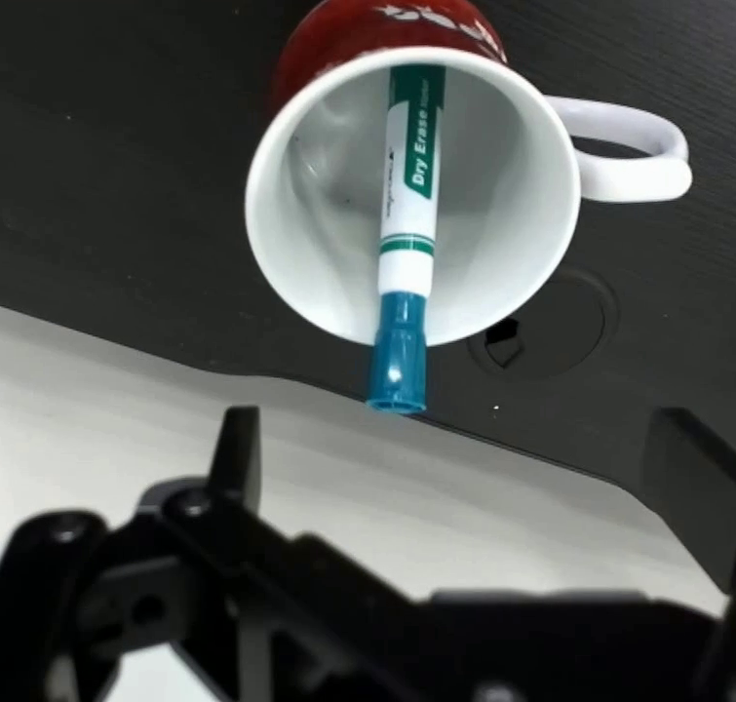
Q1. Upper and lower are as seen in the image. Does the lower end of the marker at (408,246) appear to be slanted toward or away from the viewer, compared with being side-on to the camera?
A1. Toward the viewer

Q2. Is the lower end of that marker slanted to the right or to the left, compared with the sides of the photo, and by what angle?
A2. To the left by 4°

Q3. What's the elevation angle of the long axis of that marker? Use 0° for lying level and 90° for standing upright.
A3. 51°

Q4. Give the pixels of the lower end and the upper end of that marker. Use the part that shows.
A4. (395,413) and (422,65)

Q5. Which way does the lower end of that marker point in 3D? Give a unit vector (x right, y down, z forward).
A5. (-0.08, 0.96, -0.25)

